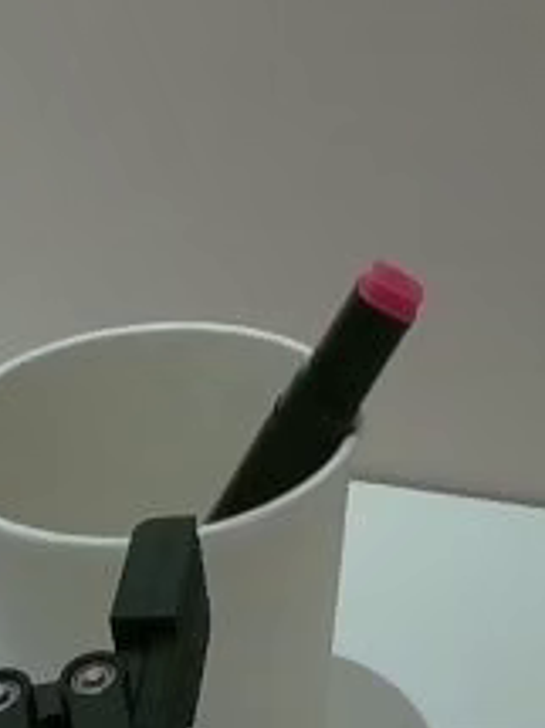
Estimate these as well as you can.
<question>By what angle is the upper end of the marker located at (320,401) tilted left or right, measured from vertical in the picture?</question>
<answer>Right by 35°.</answer>
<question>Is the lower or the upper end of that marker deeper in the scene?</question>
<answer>The lower end.</answer>
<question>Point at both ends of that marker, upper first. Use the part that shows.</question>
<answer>(409,274) and (226,533)</answer>
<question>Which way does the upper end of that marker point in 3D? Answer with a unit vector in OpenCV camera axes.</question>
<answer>(0.55, -0.78, -0.29)</answer>
